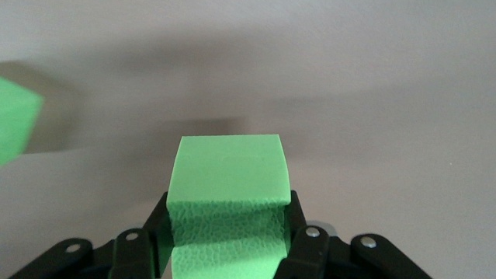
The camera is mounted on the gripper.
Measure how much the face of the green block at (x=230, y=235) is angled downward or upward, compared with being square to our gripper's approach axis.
Down by 7°.

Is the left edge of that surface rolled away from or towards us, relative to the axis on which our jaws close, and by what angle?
Towards by 1°.

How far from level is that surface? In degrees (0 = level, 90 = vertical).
2°.

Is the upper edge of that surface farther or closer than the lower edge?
Closer.

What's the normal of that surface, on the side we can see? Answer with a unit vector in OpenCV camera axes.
x=0.02, y=0.38, z=-0.92

